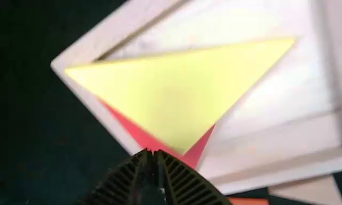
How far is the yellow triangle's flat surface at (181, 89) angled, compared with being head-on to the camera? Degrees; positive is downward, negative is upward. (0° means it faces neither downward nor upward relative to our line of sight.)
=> 29
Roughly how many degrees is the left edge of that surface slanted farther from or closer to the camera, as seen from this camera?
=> Farther by 5 degrees
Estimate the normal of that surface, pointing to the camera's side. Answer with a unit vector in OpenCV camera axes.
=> x=-0.12, y=0.53, z=-0.84
